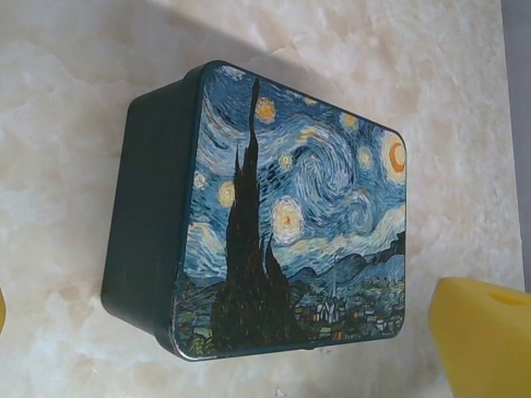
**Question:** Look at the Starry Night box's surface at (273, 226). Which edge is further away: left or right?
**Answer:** right

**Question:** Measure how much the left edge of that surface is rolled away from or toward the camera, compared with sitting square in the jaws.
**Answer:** 38° toward

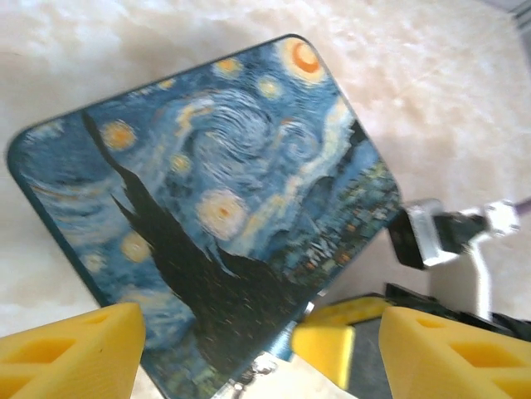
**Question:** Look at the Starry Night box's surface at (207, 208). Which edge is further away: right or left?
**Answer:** right

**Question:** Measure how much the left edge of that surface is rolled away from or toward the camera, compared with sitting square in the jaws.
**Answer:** 27° toward

